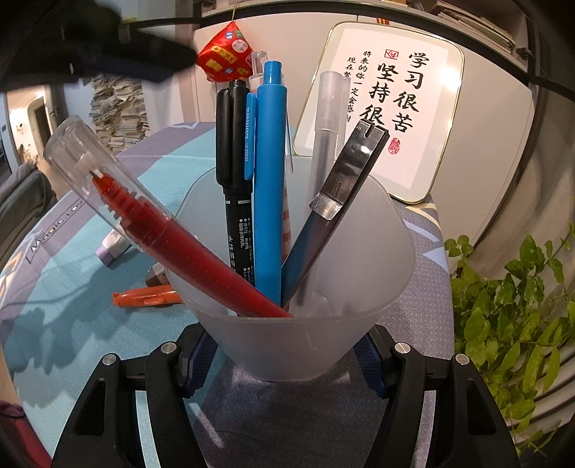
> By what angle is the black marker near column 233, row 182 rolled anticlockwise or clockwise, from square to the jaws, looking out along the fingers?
4° anticlockwise
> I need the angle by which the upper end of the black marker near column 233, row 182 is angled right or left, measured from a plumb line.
2° right
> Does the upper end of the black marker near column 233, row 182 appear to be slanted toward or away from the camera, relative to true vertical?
Away
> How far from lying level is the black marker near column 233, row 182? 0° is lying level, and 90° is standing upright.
64°
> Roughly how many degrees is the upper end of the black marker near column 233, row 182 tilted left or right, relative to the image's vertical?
6° left
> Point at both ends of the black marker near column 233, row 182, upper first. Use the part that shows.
column 227, row 80 and column 247, row 285
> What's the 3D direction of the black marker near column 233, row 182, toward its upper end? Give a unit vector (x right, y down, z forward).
x=-0.06, y=-0.95, z=-0.31
